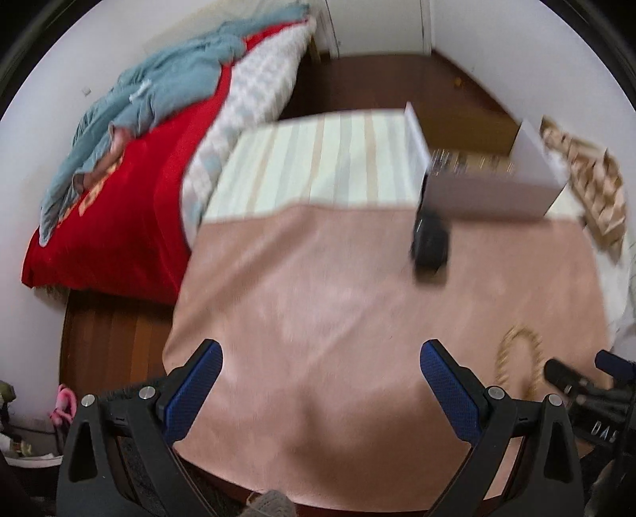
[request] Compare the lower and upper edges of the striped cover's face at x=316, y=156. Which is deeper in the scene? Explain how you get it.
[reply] Normal (right, down, forward): [-0.21, -0.44, -0.87]
Result: the upper edge
